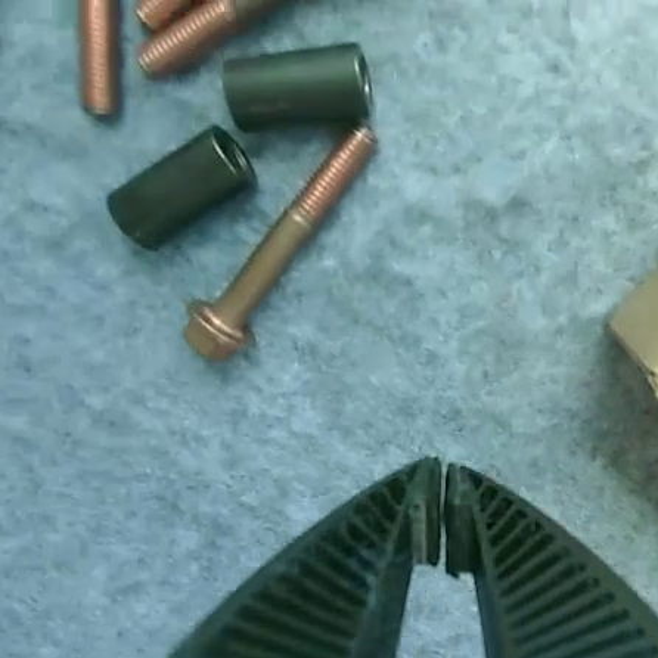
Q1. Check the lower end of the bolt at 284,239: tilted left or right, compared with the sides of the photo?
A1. Left

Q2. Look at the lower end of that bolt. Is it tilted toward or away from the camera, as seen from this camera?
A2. Away

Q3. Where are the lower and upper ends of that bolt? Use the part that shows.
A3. 196,351 and 370,130

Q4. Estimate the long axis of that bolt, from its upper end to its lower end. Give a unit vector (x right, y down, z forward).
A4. x=-0.60, y=0.76, z=0.23

